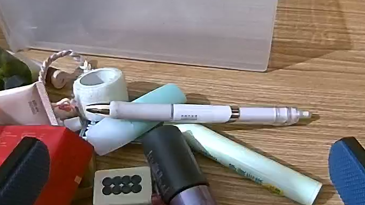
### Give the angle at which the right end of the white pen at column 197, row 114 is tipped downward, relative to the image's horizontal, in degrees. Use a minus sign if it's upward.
2

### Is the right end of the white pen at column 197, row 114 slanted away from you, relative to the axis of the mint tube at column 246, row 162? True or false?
True

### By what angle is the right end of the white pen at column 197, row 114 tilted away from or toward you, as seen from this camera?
8 degrees away

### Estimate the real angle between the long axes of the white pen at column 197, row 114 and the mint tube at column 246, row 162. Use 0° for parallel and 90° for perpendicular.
39 degrees

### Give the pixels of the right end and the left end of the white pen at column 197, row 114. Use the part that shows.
column 310, row 115 and column 84, row 107

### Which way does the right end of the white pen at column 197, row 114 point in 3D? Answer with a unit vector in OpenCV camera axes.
(1.00, 0.04, 0.08)

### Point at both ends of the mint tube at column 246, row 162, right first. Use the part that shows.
column 317, row 197 and column 176, row 124

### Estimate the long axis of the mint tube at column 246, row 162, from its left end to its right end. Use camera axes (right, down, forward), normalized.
(0.80, 0.42, -0.43)

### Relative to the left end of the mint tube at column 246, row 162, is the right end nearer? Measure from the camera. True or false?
True

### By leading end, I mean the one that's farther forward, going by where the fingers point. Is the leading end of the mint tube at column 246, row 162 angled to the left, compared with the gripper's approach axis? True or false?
True

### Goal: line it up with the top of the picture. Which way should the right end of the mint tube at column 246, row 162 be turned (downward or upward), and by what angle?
Turn it 27 degrees up

